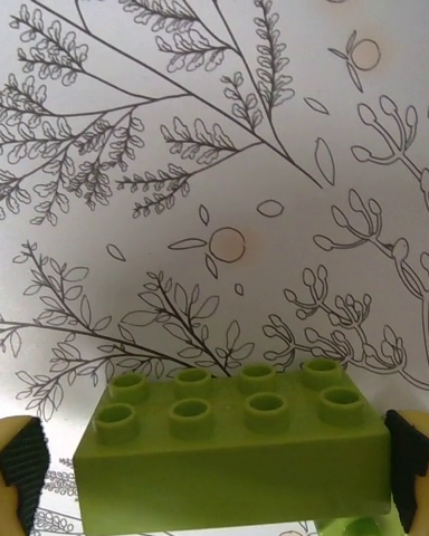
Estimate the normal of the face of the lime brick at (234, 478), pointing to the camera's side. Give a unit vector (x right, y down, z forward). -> [0.04, 0.18, -0.98]
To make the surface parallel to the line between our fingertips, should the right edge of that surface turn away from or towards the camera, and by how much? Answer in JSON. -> {"turn": "towards", "degrees": 2}
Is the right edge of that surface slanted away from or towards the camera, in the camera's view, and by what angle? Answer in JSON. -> {"direction": "away", "degrees": 6}
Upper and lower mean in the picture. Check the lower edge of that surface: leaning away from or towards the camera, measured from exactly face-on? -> away
